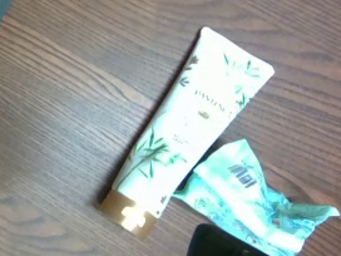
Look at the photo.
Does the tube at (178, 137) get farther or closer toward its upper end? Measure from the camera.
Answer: farther
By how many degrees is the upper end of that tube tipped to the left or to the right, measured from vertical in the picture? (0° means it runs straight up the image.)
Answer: right by 34°
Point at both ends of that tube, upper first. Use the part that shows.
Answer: (242, 42) and (118, 224)
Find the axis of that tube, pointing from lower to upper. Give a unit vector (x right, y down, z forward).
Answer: (0.50, -0.80, 0.32)
